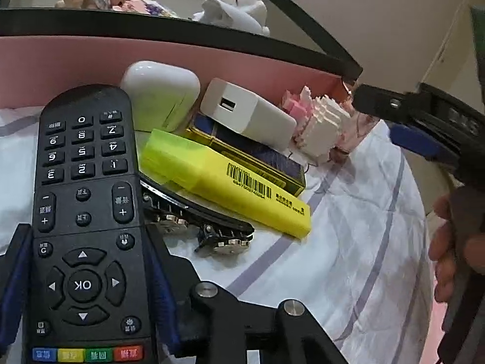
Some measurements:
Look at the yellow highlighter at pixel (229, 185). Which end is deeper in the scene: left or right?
The right end.
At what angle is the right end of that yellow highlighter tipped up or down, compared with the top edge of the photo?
26 degrees down.
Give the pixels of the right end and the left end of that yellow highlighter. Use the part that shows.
(311, 227) and (144, 144)
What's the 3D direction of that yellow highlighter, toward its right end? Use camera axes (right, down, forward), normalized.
(0.85, 0.41, 0.34)
